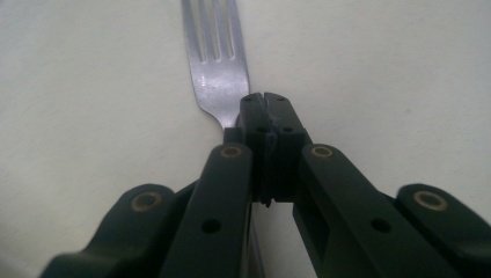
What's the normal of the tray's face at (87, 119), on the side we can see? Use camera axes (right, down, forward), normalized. [0.10, 0.05, -0.99]
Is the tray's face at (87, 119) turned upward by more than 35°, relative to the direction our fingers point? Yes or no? no
